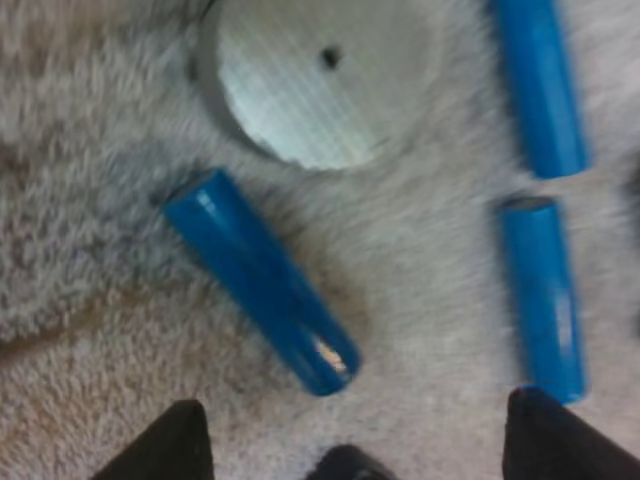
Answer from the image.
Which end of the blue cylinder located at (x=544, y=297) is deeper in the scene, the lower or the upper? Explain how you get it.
Ends: upper (x=524, y=197); lower (x=566, y=402)
Axis, lower to upper (right, down, forward): [-0.27, -0.94, -0.21]
Result: The lower end.
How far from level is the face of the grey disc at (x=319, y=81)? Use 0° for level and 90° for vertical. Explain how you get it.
Normal (right, down, forward): [0.35, 0.12, -0.93]
Up: [0.37, 0.13, -0.92]
Result: 1 degree.
